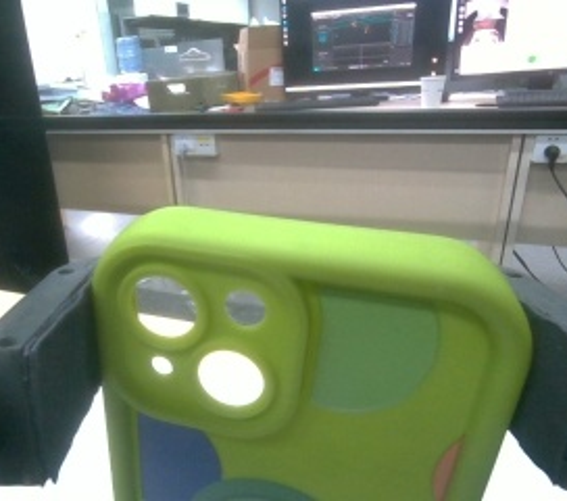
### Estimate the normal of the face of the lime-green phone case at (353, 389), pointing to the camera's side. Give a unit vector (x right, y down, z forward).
[-0.09, 0.29, -0.95]

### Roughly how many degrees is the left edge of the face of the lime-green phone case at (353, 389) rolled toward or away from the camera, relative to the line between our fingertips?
away from the camera by 11°

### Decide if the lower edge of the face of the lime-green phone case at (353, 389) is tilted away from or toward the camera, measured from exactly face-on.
away from the camera

